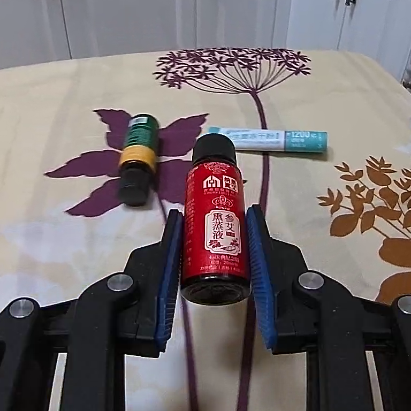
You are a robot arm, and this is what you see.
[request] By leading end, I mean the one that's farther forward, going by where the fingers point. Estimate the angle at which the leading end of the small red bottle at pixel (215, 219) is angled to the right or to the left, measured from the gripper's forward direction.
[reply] Left by 2°
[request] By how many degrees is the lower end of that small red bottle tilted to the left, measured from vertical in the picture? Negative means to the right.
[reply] -2
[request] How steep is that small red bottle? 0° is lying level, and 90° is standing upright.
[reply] 3°
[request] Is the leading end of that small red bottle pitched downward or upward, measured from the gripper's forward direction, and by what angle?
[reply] Up by 27°
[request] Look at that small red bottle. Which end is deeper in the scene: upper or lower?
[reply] Upper
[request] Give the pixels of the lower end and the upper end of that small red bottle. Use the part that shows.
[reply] (218, 304) and (211, 133)
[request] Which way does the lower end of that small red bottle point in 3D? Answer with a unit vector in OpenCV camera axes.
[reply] x=0.01, y=0.81, z=-0.58
